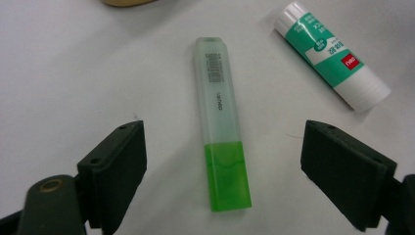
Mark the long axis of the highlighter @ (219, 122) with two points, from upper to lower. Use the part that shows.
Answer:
(208, 37) and (230, 210)
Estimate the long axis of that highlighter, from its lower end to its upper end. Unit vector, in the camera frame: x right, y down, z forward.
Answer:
x=-0.10, y=-0.94, z=0.33
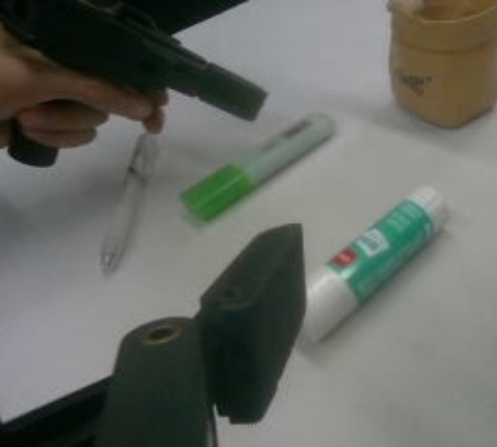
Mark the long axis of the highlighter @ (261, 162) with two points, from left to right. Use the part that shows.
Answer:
(188, 209) and (331, 118)
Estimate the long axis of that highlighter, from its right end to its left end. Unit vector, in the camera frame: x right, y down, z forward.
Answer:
x=-0.78, y=0.58, z=-0.23
